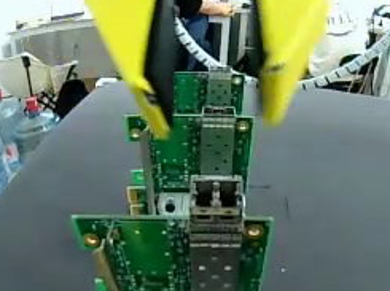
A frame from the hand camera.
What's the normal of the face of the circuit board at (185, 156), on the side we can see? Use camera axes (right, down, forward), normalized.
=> (-0.11, 0.46, -0.88)
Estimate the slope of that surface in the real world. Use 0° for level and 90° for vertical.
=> 89 deg
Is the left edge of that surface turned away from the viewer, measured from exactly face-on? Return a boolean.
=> true
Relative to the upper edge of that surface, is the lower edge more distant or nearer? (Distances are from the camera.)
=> more distant
